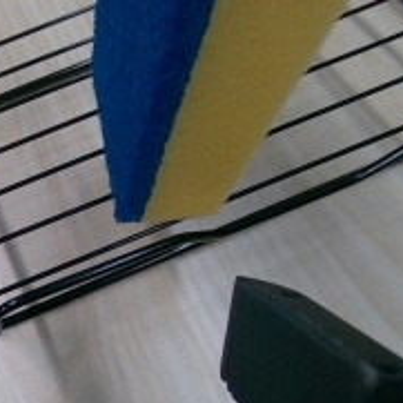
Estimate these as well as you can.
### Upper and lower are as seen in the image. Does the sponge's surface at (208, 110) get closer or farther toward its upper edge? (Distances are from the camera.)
closer

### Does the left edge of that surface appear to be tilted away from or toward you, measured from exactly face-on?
toward

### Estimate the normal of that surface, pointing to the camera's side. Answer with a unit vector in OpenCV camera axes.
(0.16, 0.80, -0.57)

